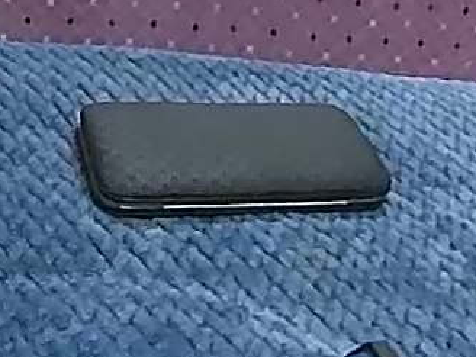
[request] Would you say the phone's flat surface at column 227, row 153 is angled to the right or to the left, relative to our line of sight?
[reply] right
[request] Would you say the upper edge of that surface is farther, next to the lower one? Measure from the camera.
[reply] yes
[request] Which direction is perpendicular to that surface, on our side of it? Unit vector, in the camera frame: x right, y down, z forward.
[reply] x=0.21, y=-0.78, z=-0.59
